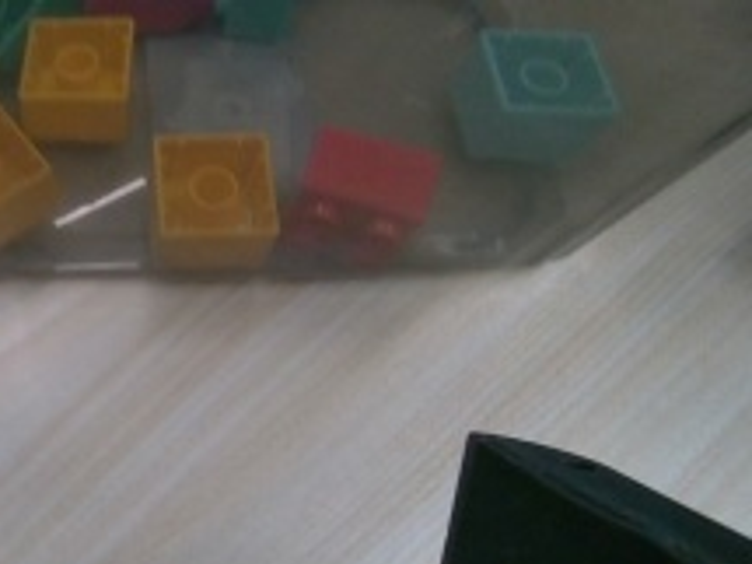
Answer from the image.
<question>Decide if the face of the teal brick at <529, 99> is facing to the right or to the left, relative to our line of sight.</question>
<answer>right</answer>
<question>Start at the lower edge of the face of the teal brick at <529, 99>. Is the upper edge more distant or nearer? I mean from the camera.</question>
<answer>nearer</answer>
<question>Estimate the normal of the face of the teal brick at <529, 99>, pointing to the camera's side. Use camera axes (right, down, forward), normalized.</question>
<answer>x=0.16, y=0.91, z=-0.38</answer>
